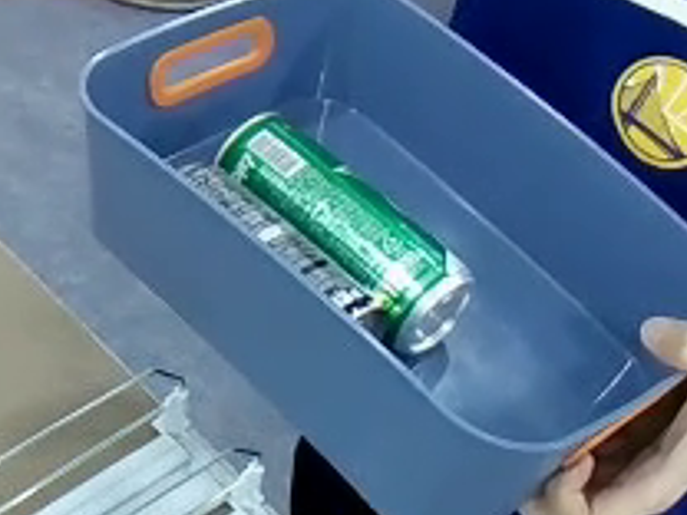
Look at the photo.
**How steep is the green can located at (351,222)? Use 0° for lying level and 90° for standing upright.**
3 degrees

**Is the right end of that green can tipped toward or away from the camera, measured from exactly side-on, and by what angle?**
23 degrees toward the camera

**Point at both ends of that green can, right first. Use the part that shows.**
(461,321) and (238,127)

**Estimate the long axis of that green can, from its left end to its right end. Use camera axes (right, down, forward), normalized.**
(0.69, 0.63, -0.37)

